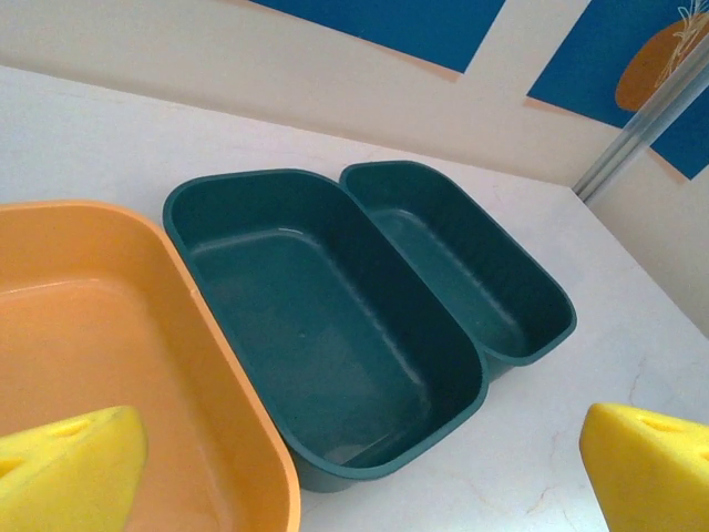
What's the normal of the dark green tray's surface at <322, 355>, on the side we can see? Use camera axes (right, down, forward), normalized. [0.36, -0.66, -0.66]
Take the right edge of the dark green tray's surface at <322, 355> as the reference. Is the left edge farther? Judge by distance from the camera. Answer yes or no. no
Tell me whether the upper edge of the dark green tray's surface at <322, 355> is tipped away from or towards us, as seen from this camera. away from us
